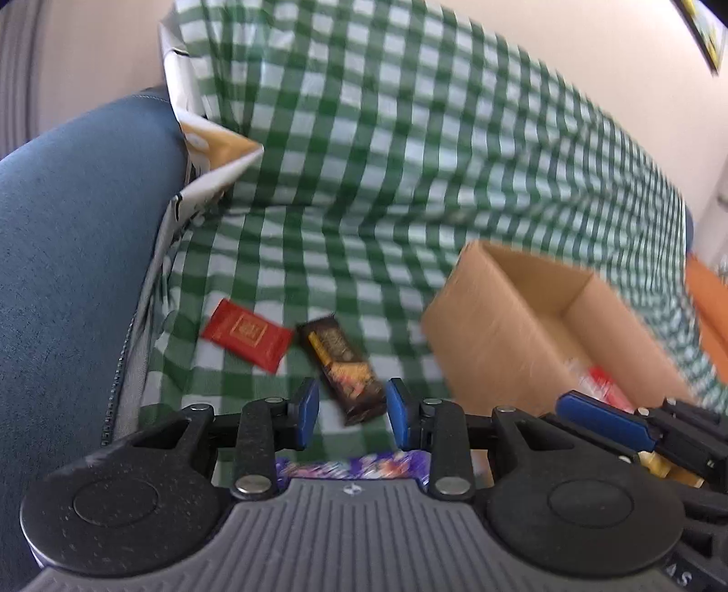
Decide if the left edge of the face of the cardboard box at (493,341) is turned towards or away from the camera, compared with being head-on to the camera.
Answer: away
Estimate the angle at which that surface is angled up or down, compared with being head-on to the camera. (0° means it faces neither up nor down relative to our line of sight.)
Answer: up by 1°
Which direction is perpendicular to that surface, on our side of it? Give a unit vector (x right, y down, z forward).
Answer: (-0.93, -0.08, -0.37)
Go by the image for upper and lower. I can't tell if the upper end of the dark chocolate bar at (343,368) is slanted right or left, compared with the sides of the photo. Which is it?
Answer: left
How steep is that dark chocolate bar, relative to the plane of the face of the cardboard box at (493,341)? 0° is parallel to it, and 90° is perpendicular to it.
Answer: 18°
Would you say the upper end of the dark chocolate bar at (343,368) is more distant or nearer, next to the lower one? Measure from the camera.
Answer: more distant
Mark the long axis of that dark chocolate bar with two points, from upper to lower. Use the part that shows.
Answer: (312,317) and (374,418)
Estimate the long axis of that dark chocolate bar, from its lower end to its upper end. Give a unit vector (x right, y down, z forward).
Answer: (-0.50, -0.67, 0.55)
